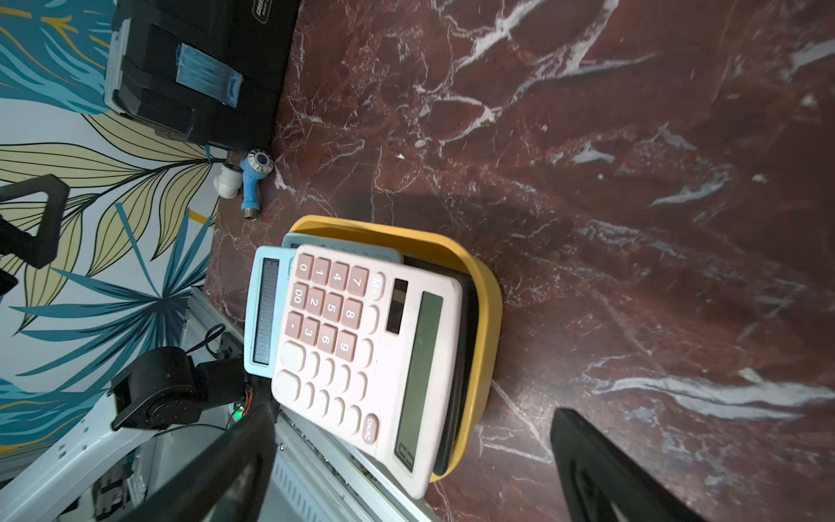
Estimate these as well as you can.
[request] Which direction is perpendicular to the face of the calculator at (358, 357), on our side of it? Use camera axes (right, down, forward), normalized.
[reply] (-0.42, -0.07, -0.90)
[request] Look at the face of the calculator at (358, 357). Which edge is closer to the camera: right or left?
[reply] The right edge.
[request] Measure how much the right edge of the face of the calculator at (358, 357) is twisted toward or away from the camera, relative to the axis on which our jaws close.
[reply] 26 degrees toward the camera.
